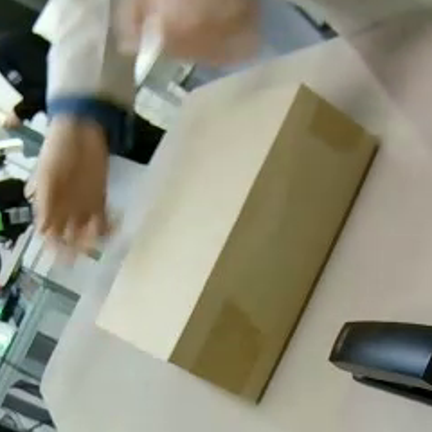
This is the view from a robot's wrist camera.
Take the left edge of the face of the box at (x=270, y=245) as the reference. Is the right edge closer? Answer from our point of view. No.
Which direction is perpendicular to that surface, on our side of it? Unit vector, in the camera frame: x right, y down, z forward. [0.46, 0.00, -0.89]
